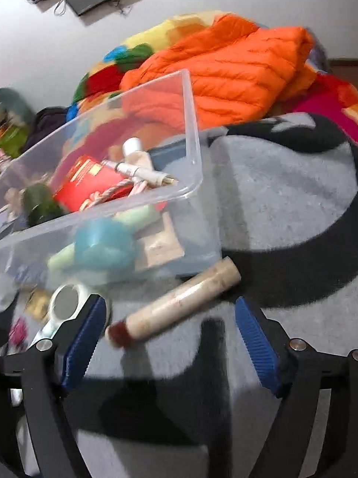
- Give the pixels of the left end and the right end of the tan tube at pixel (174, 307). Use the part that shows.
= (110, 343) and (237, 267)
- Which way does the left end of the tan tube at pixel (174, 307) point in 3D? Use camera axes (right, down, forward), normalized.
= (-0.84, 0.54, 0.00)
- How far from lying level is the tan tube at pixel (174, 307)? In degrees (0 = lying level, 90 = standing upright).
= 0 deg
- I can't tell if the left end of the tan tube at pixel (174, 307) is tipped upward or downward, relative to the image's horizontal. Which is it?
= downward
